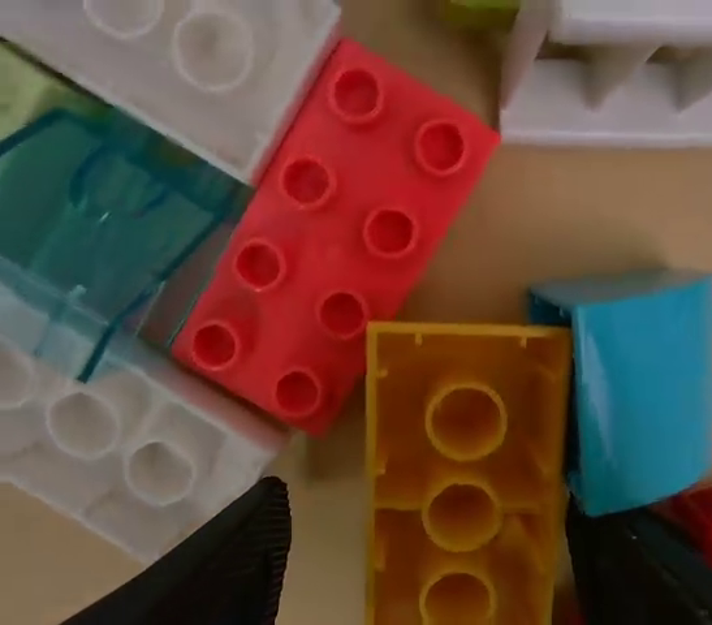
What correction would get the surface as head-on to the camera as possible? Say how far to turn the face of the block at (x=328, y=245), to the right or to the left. Turn it right by 8°.
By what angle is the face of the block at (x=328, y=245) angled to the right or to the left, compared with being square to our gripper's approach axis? Right by 3°.
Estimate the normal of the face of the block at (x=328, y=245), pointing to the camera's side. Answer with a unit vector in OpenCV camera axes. x=-0.09, y=0.12, z=-0.99
